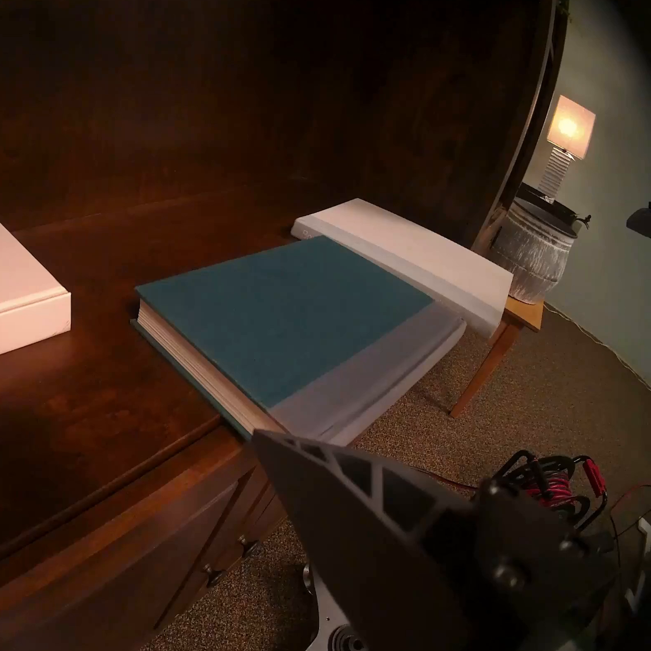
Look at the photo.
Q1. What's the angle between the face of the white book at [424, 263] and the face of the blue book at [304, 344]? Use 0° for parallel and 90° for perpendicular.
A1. 1°

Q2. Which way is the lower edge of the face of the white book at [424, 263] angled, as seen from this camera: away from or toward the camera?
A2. toward

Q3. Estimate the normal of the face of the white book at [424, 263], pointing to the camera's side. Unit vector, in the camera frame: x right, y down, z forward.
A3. (0.37, -0.78, -0.51)

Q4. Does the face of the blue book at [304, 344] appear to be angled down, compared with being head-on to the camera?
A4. no

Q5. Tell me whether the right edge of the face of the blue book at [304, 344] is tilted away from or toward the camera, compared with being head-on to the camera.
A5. away

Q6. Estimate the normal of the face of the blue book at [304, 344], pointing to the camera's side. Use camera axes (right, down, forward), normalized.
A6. (0.38, -0.77, -0.51)

